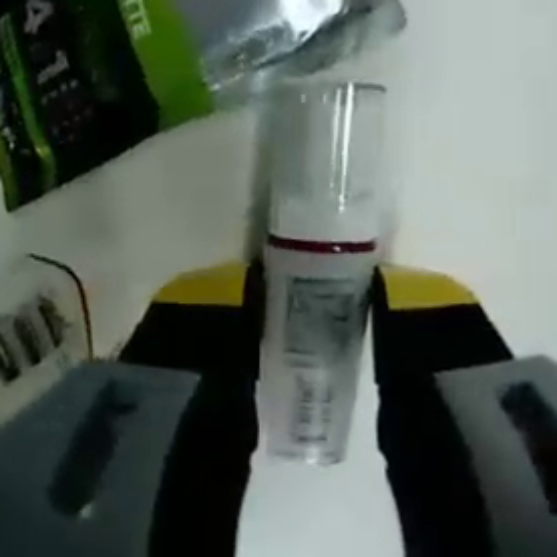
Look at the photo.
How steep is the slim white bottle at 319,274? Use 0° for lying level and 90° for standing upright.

0°

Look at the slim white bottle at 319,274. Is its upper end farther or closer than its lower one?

closer

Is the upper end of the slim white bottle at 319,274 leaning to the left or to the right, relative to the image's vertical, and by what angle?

6° right

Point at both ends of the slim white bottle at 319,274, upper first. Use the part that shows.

338,80 and 298,462

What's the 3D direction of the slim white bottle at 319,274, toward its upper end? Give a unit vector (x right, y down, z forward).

(0.08, -0.92, -0.39)

